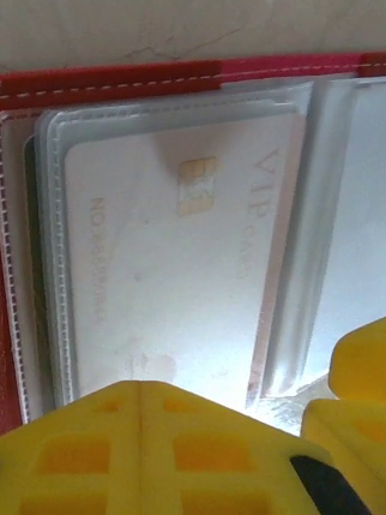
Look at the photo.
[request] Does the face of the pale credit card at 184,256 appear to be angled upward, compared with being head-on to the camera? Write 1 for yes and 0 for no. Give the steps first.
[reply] Normal (right, down, forward): [0.59, 0.41, -0.69]
Result: 0
